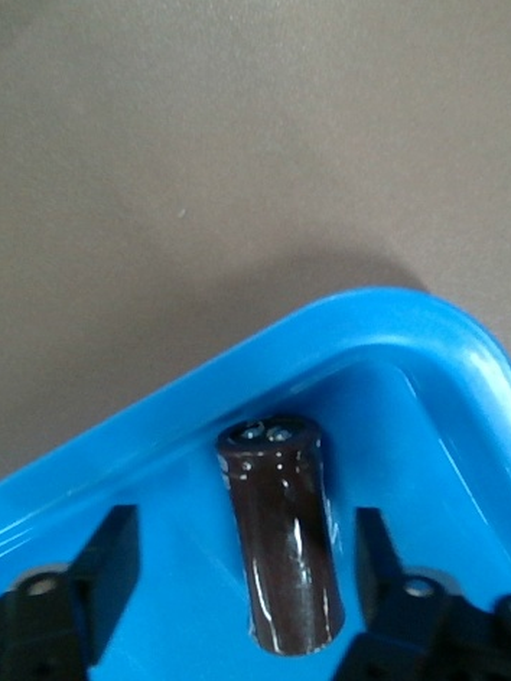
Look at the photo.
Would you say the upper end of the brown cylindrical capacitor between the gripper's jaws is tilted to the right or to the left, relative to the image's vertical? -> left
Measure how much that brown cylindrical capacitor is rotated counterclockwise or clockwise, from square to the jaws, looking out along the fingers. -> 7° CCW
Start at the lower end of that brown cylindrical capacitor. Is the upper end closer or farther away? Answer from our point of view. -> closer
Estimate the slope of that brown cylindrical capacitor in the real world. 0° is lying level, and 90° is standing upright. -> 2°
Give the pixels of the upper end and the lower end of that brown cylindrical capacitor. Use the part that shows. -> (265, 418) and (302, 654)
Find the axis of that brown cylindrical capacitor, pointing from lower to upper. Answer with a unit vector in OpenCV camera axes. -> [-0.16, -0.98, -0.13]
